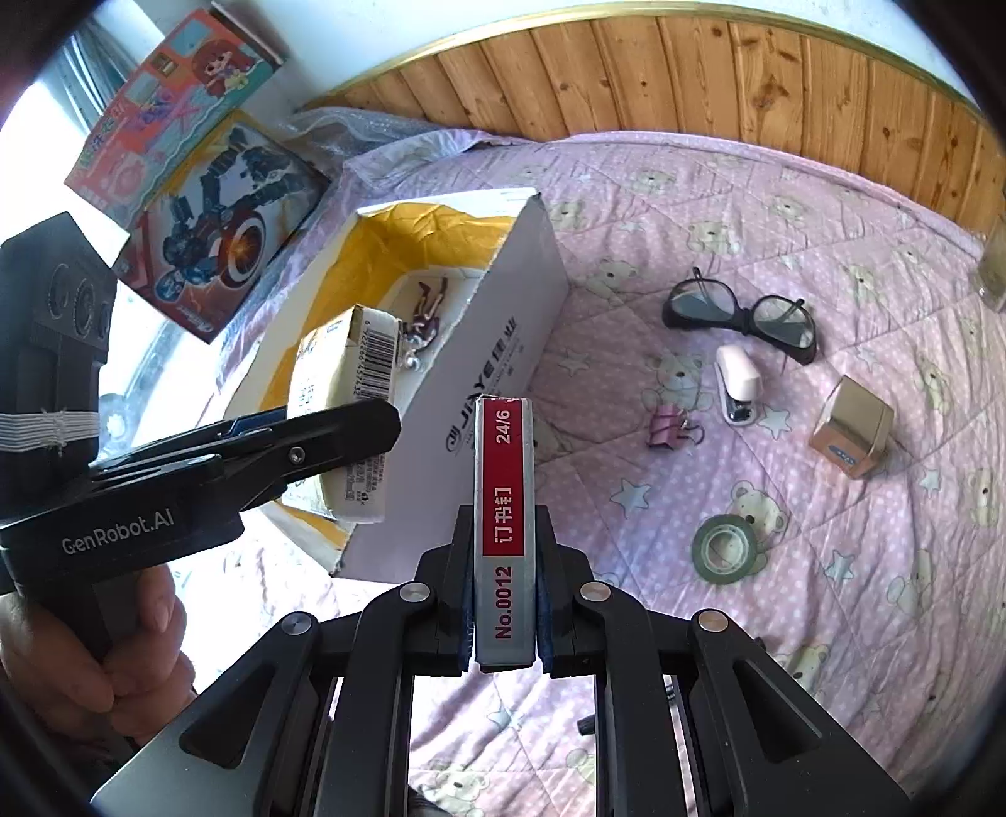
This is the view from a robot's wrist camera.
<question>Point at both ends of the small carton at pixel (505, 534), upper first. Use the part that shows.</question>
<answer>(506, 396) and (503, 671)</answer>
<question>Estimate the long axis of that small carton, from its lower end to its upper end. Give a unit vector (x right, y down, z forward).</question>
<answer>(0.01, -0.92, 0.39)</answer>
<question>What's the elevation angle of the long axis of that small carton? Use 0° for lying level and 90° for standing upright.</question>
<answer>4 deg.</answer>
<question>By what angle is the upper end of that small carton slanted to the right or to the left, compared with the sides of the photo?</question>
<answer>To the right by 1 deg.</answer>
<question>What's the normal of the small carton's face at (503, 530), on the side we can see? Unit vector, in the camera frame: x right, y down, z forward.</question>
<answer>(0.05, -0.39, -0.92)</answer>
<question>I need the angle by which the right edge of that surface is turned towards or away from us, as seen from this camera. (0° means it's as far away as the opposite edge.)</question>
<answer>Away from us by 3 deg.</answer>
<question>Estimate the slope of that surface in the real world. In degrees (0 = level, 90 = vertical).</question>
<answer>23 deg.</answer>
